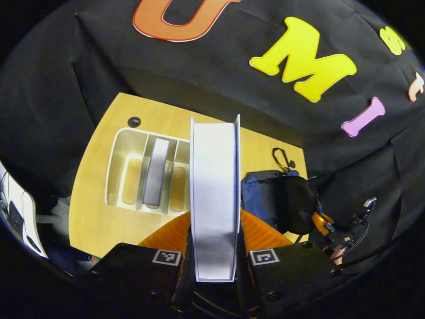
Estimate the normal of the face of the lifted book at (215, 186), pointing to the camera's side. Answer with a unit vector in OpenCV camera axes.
x=-0.01, y=-0.12, z=-0.99
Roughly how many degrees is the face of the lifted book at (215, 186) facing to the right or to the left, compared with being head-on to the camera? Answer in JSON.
{"direction": "right", "degrees": 1}
